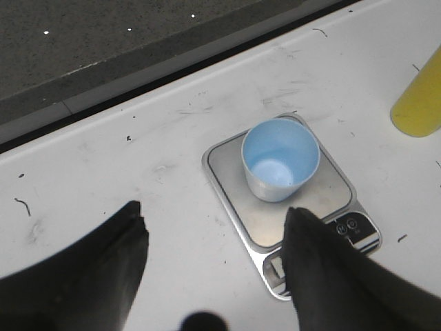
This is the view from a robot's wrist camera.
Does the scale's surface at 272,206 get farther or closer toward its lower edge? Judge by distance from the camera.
closer
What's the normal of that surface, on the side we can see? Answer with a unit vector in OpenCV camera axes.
[-0.02, -0.38, -0.92]
